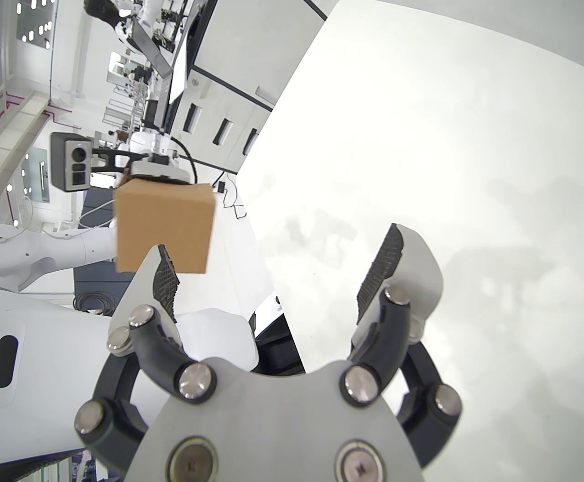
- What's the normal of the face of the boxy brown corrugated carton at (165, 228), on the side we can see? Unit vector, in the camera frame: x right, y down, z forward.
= x=0.31, y=0.45, z=-0.84
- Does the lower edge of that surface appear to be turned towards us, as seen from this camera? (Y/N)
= N
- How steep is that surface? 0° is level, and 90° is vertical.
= 73 degrees
